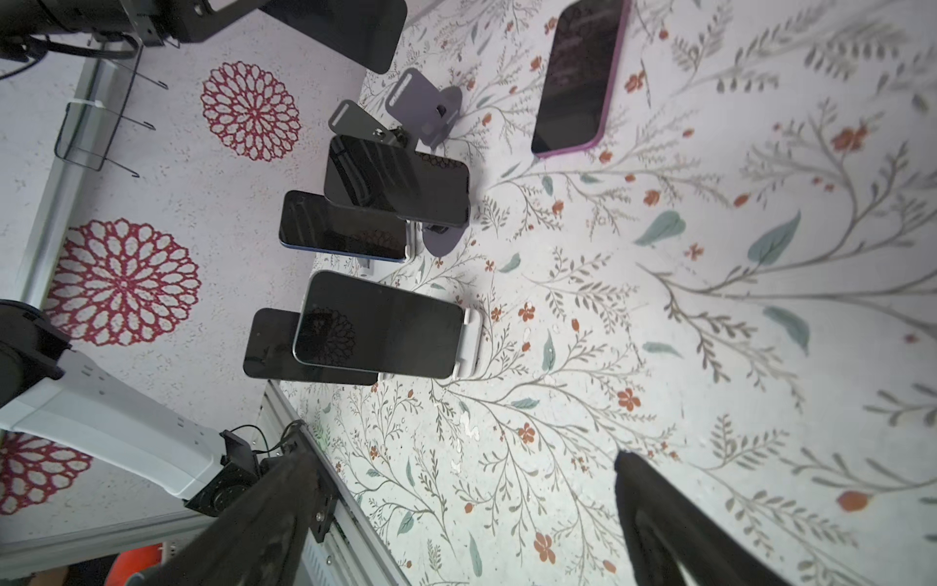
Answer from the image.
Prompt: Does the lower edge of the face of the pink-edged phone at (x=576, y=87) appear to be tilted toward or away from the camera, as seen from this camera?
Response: Toward

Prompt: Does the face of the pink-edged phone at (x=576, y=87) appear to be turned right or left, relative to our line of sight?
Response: Left

